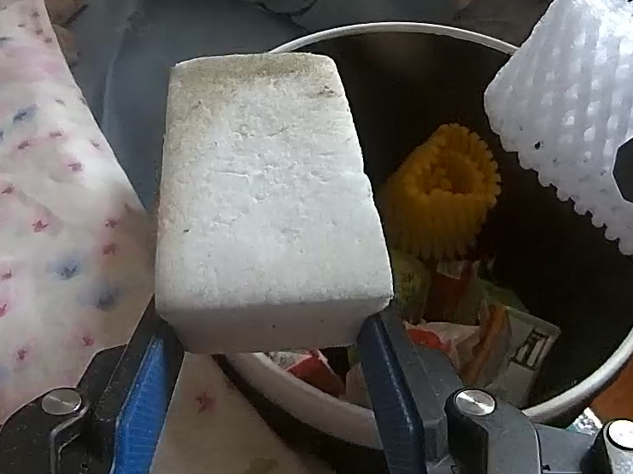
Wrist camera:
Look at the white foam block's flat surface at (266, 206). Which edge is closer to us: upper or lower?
the lower edge
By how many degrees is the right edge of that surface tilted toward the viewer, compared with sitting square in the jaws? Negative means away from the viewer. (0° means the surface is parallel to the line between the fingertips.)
2
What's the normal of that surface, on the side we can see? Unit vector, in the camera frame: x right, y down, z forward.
(0.06, -0.54, -0.84)
